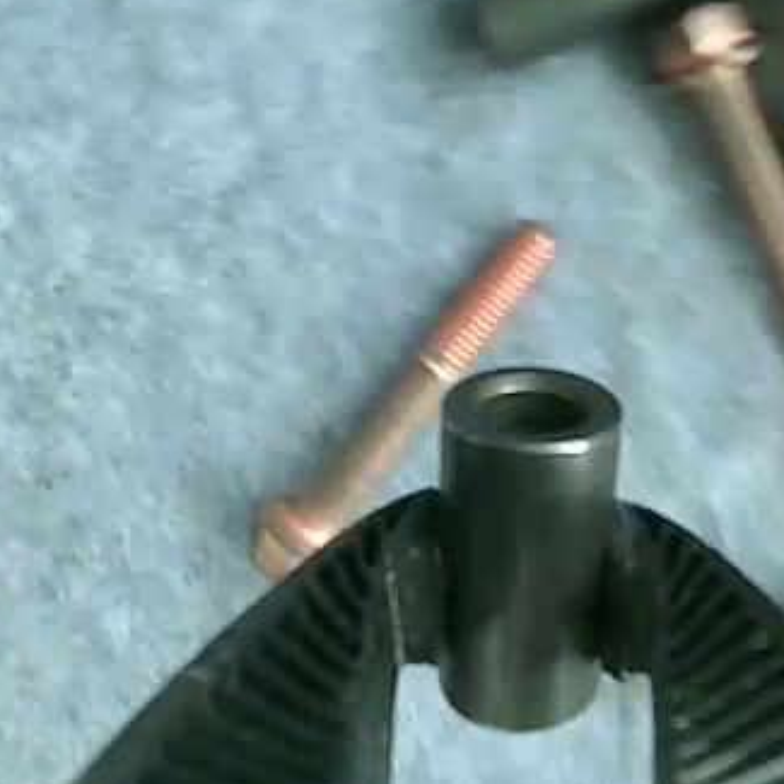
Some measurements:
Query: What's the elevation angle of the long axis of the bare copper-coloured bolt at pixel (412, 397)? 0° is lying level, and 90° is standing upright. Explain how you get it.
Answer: Ends: lower (272, 579); upper (543, 227)
Axis, upper to lower (right, down, forward): x=-0.59, y=0.78, z=0.20
Up: x=-0.09, y=0.28, z=-0.96
Result: 5 degrees.
